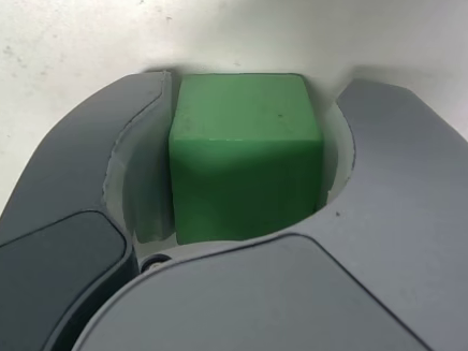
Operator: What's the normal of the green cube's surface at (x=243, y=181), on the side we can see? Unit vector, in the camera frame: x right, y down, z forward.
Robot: (0.02, 0.52, -0.85)
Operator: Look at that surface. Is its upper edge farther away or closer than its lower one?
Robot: closer
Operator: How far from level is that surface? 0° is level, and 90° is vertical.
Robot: 7°
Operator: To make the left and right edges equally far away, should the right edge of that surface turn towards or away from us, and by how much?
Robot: turn it towards us by 3°
